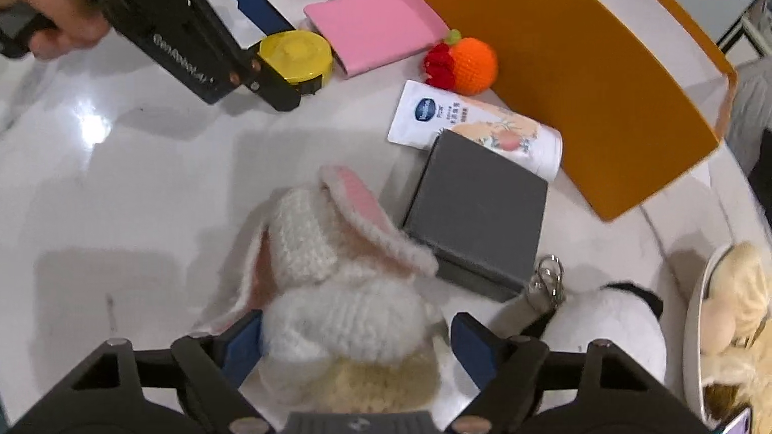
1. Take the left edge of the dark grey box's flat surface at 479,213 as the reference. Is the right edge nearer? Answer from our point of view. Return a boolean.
False
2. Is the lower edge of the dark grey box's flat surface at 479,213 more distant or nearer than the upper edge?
Nearer.
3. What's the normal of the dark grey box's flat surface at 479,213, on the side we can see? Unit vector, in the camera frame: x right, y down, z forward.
(0.20, -0.40, -0.90)
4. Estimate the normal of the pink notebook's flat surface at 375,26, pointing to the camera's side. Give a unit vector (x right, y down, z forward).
(0.26, -0.28, -0.93)
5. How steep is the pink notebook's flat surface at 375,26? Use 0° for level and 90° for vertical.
8°.
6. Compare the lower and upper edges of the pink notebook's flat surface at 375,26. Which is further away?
Upper.
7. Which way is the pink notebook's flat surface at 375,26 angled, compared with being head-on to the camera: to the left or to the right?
Right.
